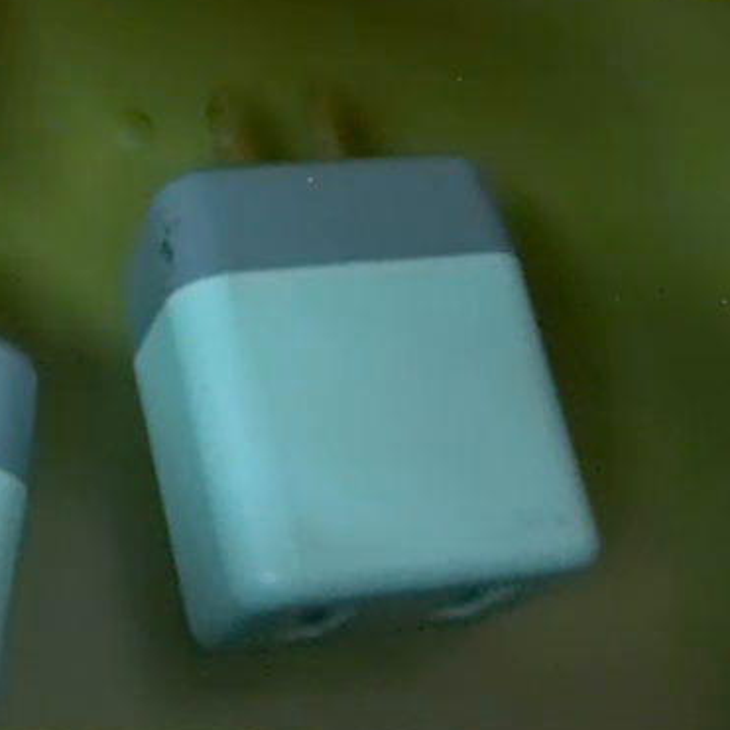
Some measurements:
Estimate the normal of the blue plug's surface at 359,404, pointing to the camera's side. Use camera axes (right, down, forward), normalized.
[0.32, -0.40, -0.86]

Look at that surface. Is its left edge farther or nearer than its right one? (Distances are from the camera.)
nearer

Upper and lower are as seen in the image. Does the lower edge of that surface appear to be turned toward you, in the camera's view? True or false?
true

